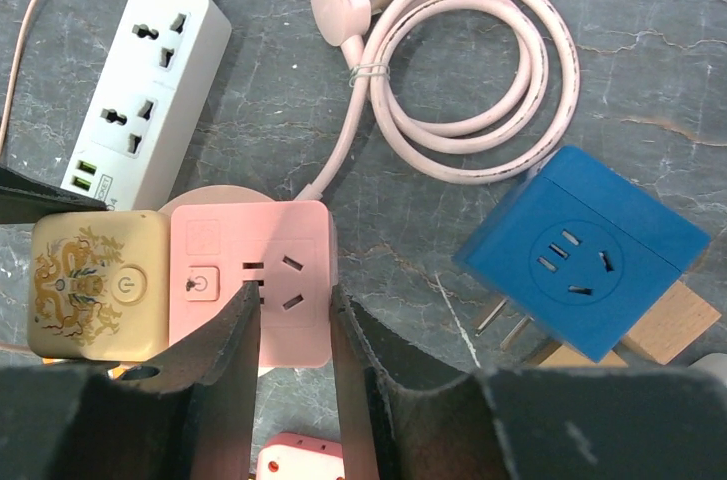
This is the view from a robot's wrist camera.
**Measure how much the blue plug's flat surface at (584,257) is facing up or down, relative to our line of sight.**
Up by 1 deg

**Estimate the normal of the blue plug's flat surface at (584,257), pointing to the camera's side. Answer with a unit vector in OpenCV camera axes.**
[-0.08, -0.05, -1.00]

